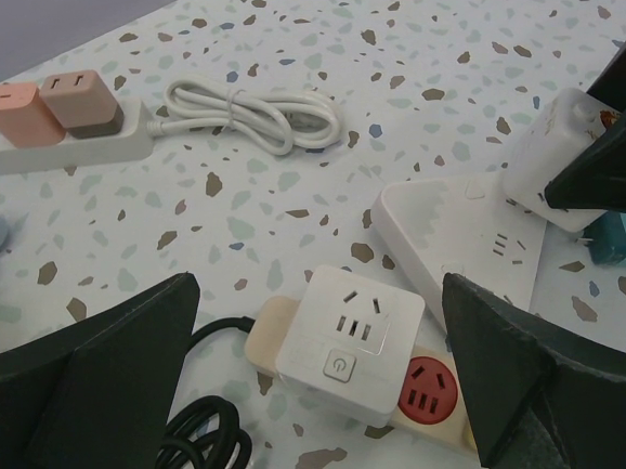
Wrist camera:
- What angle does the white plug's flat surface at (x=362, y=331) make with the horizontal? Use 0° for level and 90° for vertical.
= 1°
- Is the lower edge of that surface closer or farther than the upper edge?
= closer
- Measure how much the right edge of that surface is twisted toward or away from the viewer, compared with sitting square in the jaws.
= toward by 3°
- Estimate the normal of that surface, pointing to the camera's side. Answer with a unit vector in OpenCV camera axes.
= [-0.09, -0.47, -0.88]
